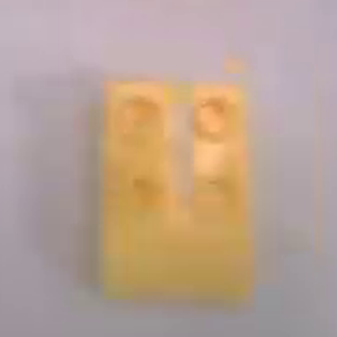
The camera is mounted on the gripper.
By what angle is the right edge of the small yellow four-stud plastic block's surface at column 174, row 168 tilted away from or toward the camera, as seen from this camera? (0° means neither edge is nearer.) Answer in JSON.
{"direction": "away", "degrees": 7}

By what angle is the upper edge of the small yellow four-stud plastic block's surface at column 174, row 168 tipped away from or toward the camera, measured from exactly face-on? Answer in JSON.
{"direction": "toward", "degrees": 1}

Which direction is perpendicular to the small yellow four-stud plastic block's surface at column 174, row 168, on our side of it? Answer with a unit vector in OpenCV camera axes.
x=0.12, y=0.03, z=-0.99

